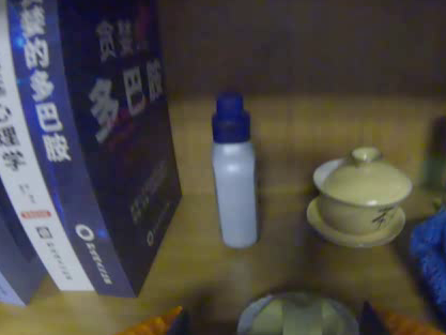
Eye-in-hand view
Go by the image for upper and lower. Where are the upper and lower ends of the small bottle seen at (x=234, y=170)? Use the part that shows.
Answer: (x=229, y=93) and (x=241, y=247)
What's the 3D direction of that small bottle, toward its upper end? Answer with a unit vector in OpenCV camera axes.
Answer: [-0.07, -0.95, -0.31]
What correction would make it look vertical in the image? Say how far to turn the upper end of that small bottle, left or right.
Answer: Turn it right by 4 degrees
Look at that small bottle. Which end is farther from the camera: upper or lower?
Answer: Lower
